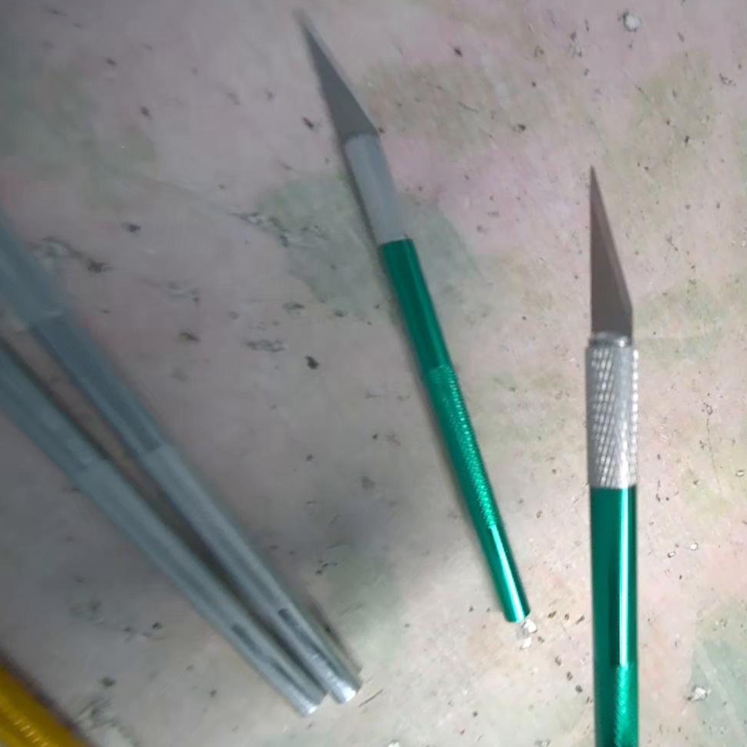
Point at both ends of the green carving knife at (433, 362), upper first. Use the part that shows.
(315, 13) and (520, 620)
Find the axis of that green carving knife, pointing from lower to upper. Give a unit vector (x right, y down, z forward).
x=-0.31, y=-0.95, z=0.01
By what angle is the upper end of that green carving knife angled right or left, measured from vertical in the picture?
19 degrees left.
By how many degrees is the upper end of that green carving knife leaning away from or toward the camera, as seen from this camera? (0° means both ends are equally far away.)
0 degrees.
